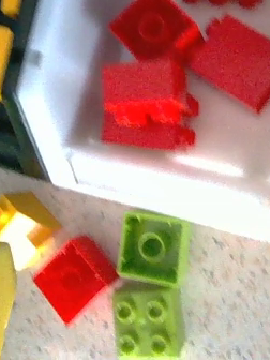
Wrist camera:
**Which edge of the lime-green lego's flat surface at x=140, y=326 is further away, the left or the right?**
the left edge

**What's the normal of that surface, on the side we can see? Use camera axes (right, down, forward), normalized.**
x=-0.27, y=0.01, z=-0.96

